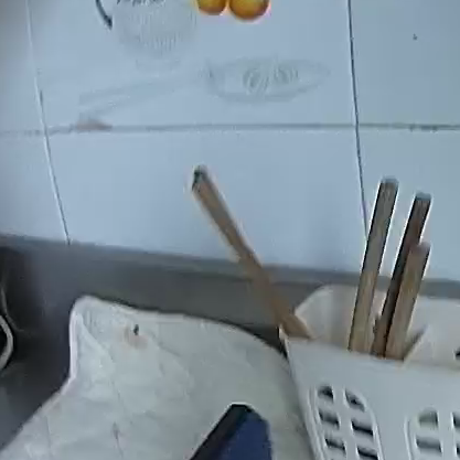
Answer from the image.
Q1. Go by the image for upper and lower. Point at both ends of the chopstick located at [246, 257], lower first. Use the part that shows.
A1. [303, 343] and [193, 170]

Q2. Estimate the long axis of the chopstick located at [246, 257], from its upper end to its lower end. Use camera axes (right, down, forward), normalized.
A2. x=0.50, y=0.78, z=0.38

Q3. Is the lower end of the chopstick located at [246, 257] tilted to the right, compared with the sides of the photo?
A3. Yes.

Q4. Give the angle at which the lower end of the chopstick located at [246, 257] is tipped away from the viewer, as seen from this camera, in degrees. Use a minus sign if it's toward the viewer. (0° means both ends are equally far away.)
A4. 26

